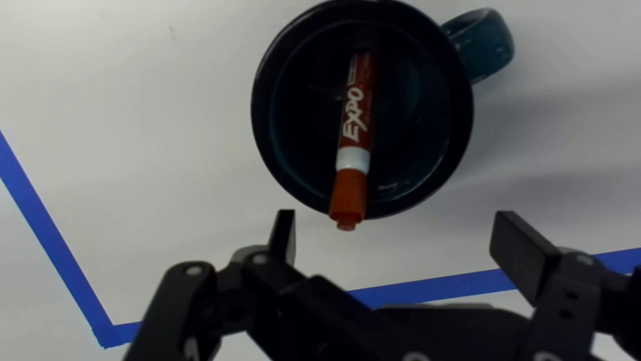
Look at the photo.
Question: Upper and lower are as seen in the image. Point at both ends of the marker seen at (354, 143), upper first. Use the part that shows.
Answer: (363, 52) and (345, 230)

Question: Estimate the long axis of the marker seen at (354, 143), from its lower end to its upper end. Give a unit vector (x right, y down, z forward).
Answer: (0.13, -0.92, 0.37)

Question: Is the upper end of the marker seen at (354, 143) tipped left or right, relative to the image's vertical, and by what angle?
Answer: Right by 6 deg.

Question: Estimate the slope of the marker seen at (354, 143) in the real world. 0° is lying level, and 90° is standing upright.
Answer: 46 deg.

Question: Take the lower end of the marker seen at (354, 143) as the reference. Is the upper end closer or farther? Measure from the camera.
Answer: Farther.

